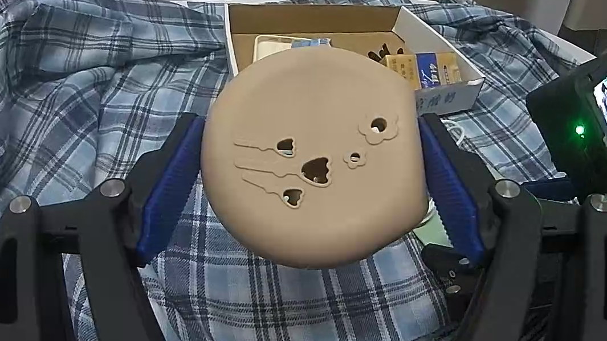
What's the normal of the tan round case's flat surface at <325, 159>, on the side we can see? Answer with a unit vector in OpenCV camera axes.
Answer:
x=0.00, y=-0.25, z=-0.97
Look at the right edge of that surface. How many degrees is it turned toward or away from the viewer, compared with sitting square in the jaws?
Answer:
0 degrees.
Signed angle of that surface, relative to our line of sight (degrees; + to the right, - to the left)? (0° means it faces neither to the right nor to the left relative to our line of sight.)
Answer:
3
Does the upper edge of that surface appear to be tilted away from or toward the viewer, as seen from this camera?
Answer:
Away from the viewer.
